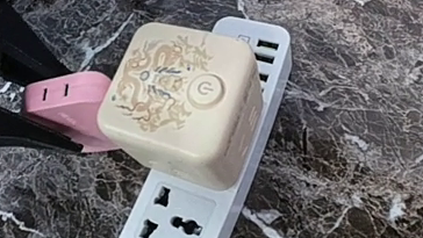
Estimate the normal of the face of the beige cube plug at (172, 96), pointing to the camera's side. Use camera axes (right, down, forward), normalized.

[-0.20, -0.35, -0.92]

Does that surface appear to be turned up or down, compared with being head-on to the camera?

Up.

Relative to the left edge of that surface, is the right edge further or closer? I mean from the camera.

Closer.

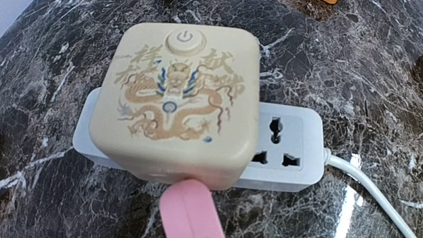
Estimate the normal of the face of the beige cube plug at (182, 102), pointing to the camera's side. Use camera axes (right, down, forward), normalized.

[0.00, -0.40, -0.92]

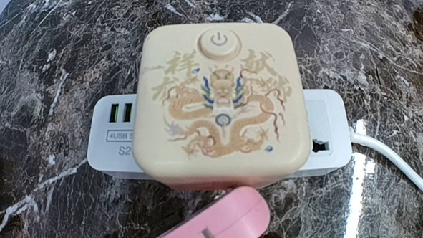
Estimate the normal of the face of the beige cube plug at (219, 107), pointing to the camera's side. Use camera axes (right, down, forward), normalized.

[-0.02, -0.34, -0.94]

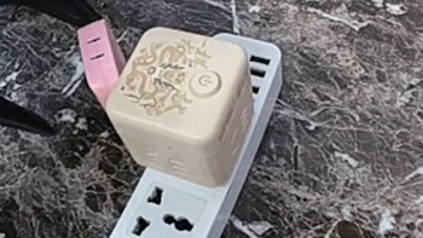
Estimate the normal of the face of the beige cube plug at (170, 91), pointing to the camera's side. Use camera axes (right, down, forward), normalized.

[-0.14, -0.48, -0.87]

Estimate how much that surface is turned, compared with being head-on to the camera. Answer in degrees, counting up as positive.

32

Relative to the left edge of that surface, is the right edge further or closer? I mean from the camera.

Closer.

